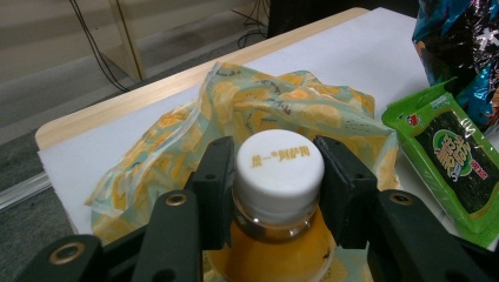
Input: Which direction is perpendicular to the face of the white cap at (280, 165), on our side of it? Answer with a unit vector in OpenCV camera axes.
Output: (0.01, -0.69, -0.72)
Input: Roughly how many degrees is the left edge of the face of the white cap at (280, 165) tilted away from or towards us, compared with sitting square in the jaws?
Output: 1° towards.
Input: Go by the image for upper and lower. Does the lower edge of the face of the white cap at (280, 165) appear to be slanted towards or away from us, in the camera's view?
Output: Towards.
